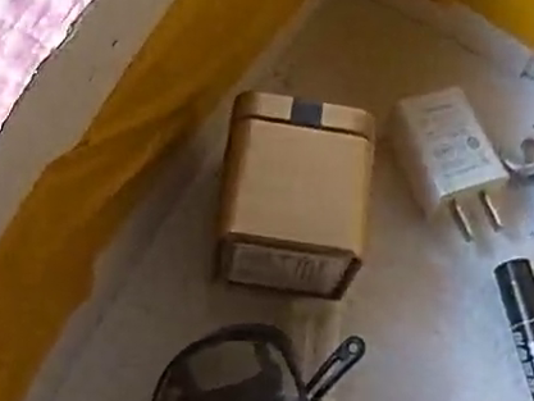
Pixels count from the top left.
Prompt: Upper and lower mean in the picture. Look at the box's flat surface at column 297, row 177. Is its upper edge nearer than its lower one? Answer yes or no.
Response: No.

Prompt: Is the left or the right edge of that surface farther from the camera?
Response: Right.

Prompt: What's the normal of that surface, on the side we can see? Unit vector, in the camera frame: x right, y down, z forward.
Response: x=0.10, y=-0.38, z=-0.92

